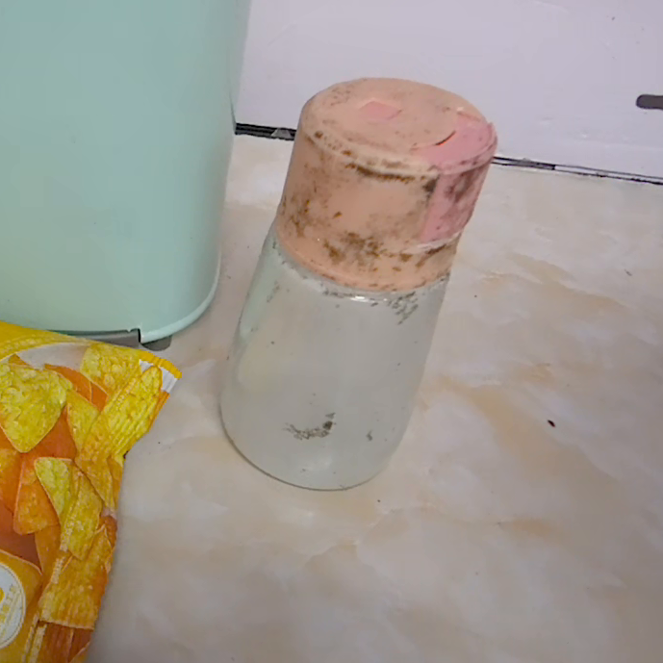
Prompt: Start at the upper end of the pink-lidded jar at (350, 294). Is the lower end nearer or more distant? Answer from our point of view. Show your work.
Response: Ends: lower (298, 485); upper (409, 80)
Axis, upper to lower (right, down, forward): [-0.21, 0.82, 0.52]
Result: More distant

